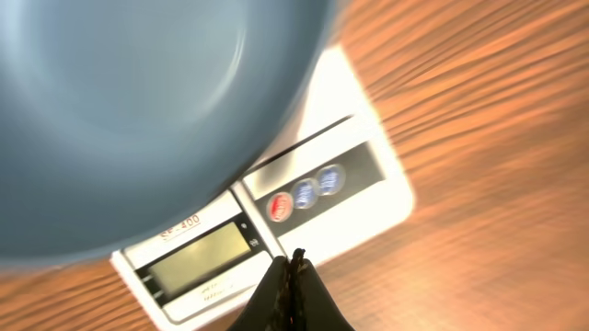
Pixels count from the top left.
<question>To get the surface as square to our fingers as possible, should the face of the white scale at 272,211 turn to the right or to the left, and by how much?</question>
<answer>Turn it 3 degrees left.</answer>
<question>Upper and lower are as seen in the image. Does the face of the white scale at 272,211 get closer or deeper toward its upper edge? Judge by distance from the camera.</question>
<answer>Closer.</answer>
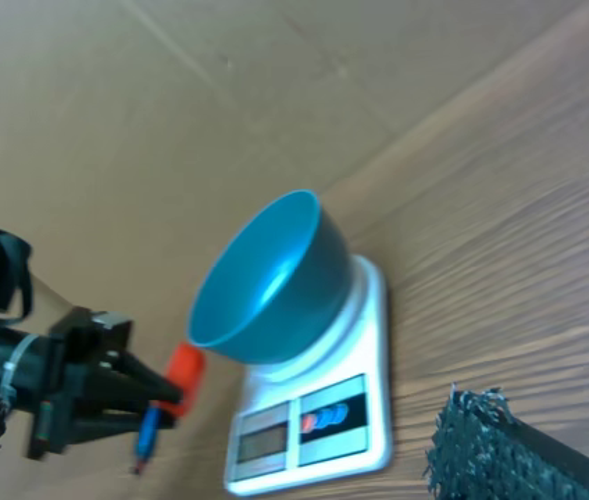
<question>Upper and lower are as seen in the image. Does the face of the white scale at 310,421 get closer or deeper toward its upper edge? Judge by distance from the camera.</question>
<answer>Deeper.</answer>
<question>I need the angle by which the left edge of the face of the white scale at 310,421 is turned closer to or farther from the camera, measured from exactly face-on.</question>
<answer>46 degrees farther.</answer>
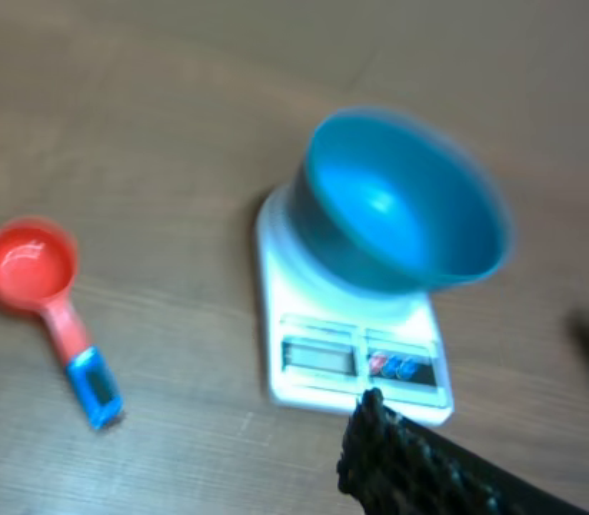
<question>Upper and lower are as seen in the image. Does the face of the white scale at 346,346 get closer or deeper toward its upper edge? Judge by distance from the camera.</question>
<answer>Deeper.</answer>
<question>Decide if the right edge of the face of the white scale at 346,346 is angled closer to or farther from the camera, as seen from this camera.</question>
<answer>Farther.</answer>
